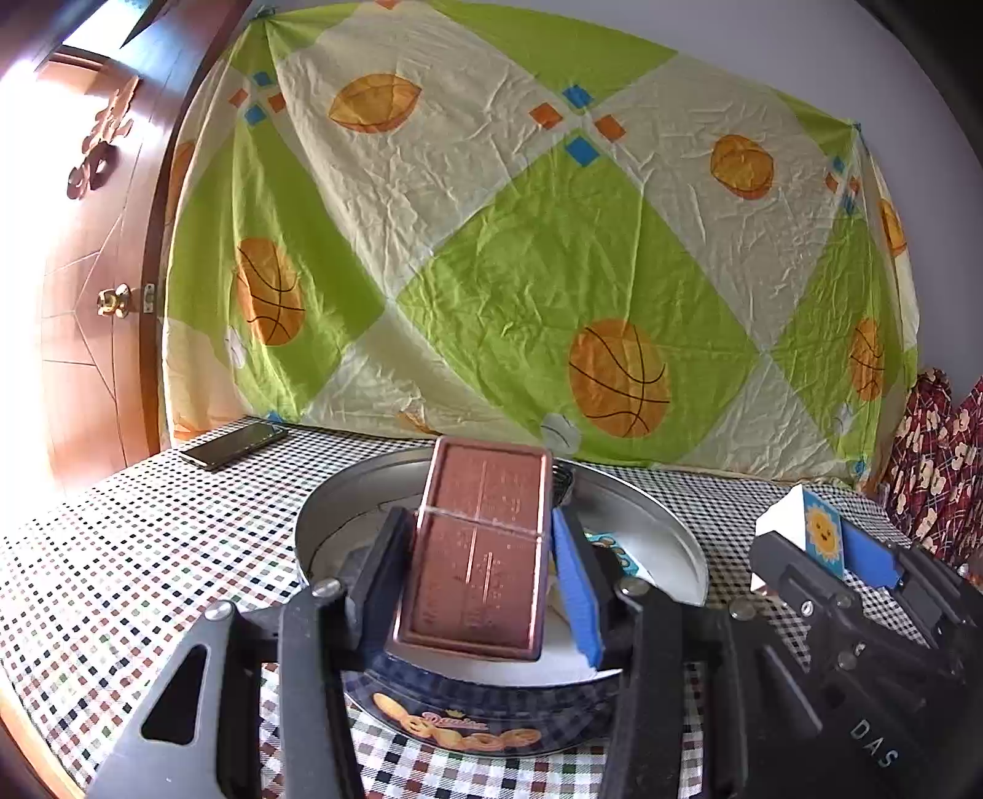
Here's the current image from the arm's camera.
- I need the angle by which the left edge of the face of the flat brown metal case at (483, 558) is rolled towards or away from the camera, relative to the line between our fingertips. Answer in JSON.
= {"direction": "towards", "degrees": 4}
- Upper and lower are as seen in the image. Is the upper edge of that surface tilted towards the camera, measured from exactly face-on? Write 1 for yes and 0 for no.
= 0
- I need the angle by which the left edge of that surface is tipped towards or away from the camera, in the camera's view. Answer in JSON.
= {"direction": "towards", "degrees": 5}
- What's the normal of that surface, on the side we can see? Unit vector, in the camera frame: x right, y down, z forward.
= x=0.11, y=-0.66, z=-0.75
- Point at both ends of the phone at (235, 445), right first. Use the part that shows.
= (286, 426) and (185, 466)
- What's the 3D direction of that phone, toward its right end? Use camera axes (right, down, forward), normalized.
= x=0.27, y=-0.19, z=0.94
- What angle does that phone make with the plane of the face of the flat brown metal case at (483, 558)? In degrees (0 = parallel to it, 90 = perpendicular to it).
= 33°
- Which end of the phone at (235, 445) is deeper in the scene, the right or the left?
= the right end
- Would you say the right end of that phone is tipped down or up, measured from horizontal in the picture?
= up
